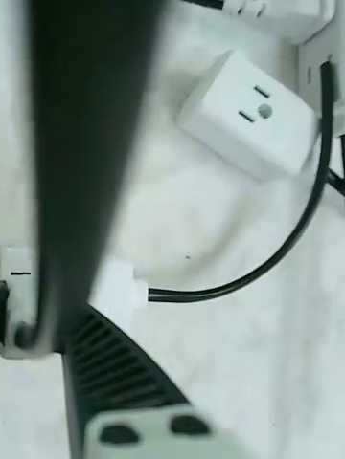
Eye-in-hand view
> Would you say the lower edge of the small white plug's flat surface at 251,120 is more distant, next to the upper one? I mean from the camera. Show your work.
Normal (right, down, forward): (0.39, -0.08, -0.92)
Result: No.
